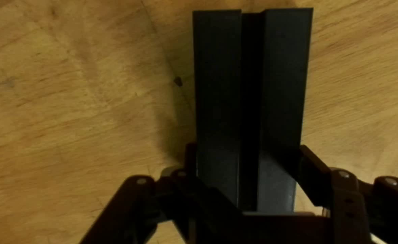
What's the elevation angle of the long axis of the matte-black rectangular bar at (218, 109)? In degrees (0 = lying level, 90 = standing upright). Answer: 1 deg
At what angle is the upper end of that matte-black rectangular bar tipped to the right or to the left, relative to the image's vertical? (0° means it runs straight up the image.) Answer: 0 deg
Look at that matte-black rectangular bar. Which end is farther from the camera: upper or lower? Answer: lower
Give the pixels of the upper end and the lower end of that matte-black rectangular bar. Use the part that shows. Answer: (218, 10) and (218, 204)
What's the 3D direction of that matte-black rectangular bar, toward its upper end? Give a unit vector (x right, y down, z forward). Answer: (-0.02, -0.95, -0.31)
